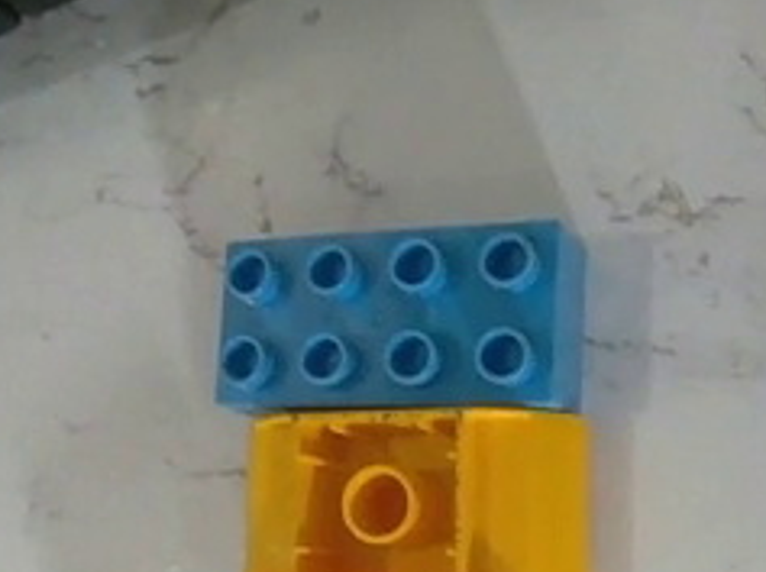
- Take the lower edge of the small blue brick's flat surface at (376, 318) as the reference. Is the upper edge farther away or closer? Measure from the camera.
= farther away
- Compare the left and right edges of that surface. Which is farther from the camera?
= the left edge
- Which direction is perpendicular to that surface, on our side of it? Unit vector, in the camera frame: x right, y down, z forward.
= [-0.36, -0.28, -0.89]
